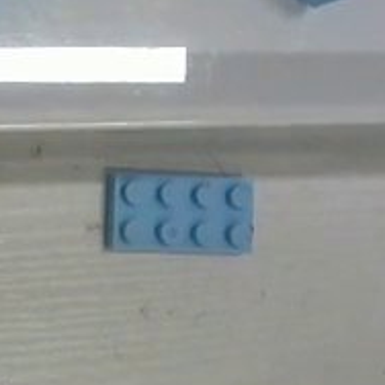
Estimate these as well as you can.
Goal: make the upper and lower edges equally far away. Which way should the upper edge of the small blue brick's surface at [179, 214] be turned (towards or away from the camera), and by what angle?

turn it away from the camera by 2°

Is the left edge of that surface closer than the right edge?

yes

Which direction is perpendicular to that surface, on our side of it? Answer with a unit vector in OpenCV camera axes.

x=0.54, y=0.01, z=-0.84

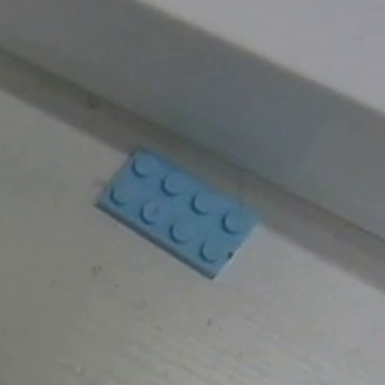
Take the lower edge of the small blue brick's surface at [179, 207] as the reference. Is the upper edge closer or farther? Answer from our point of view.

farther

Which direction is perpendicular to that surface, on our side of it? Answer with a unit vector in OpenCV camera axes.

x=0.14, y=-0.37, z=-0.92

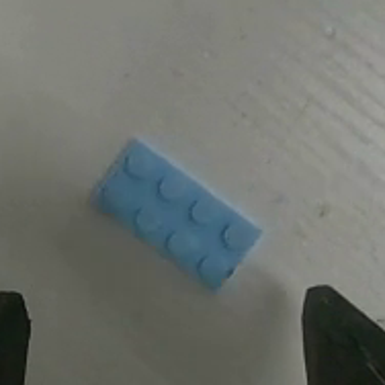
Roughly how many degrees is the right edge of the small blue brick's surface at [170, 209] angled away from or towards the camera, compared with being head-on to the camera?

towards the camera by 4°

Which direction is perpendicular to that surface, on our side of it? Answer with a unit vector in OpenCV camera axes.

x=-0.05, y=0.04, z=-1.00

